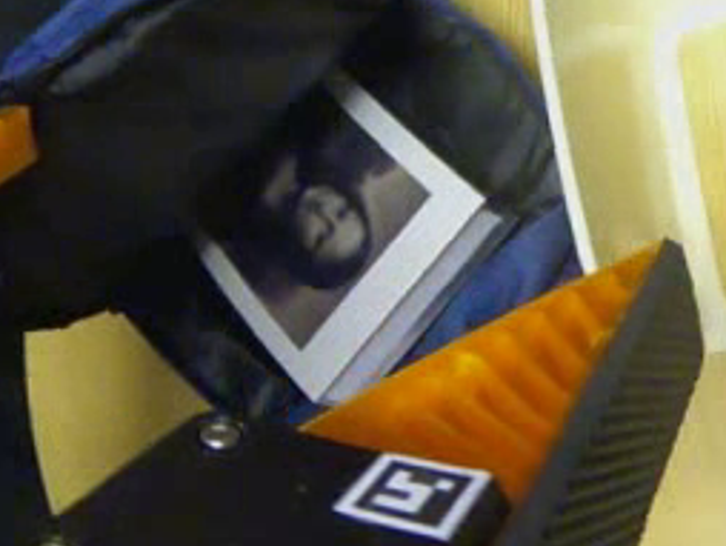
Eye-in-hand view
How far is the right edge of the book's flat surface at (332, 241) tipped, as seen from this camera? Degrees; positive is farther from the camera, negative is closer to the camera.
-36
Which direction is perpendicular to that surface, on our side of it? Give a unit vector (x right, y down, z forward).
x=-0.55, y=-0.22, z=-0.81
